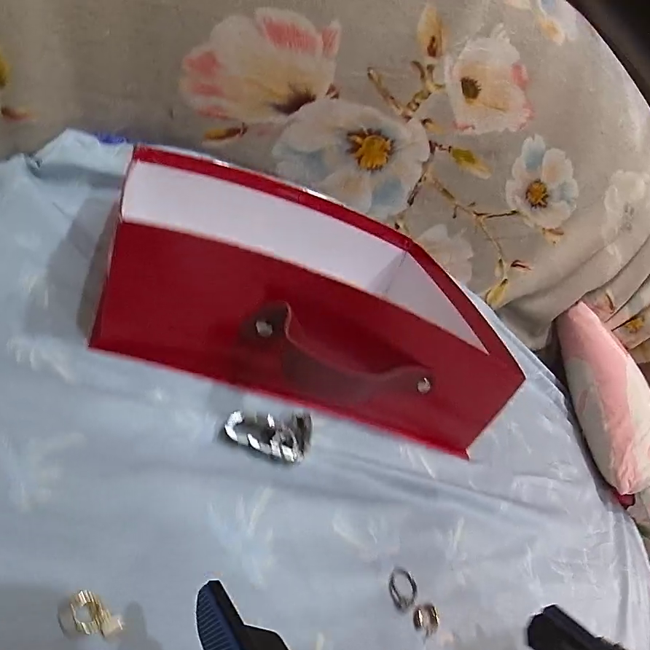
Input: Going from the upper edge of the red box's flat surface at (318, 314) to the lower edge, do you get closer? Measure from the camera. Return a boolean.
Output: false
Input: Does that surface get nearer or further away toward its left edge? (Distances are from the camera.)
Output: nearer
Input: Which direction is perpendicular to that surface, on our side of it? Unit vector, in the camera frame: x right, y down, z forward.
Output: (0.24, 0.53, -0.81)
